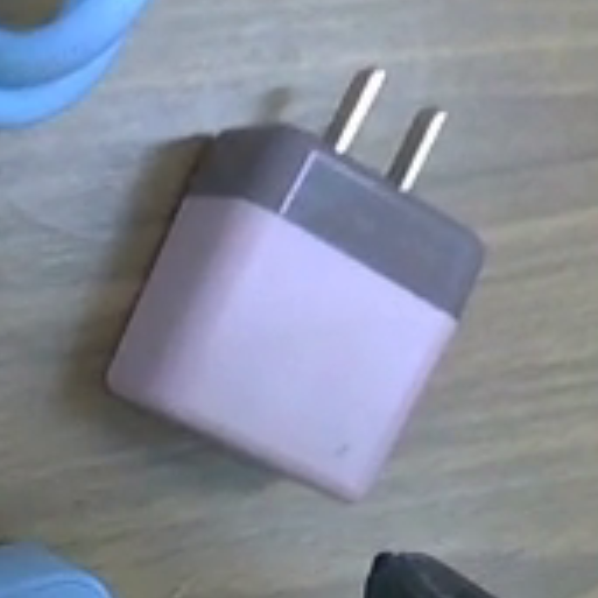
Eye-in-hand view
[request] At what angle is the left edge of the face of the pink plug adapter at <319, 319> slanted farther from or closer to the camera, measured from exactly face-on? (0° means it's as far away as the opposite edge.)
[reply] 29° closer to the camera.
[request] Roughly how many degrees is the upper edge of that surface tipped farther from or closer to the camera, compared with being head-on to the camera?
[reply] 6° closer to the camera.
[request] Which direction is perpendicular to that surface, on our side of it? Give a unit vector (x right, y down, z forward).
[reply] (0.46, 0.07, -0.88)
